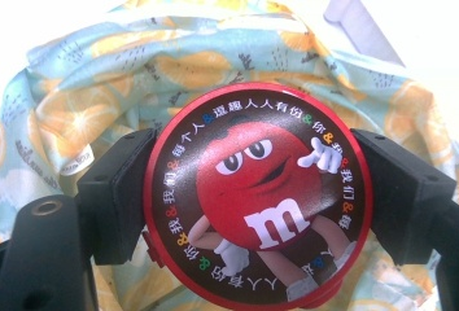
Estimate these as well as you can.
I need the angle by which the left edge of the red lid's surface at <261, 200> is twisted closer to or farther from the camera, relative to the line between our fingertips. 0°.
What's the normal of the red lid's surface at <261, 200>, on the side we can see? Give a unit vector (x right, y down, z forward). (-0.01, -0.12, -0.99)
